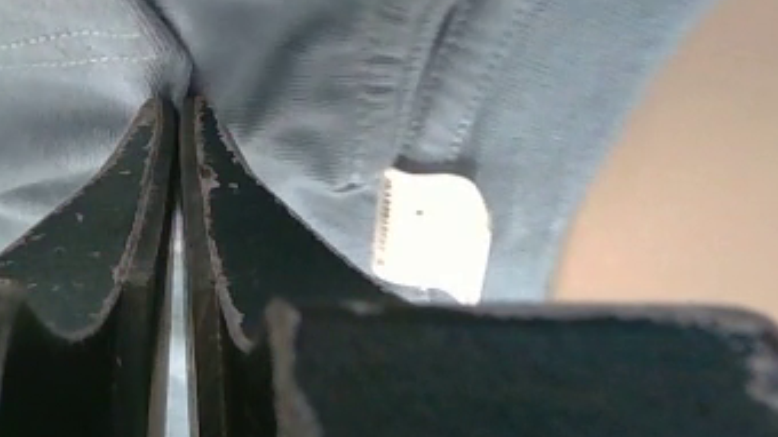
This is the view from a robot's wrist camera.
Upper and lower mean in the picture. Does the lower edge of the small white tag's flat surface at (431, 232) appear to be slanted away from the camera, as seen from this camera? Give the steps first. Normal (right, down, forward): [-0.05, 0.61, -0.79]
Result: yes
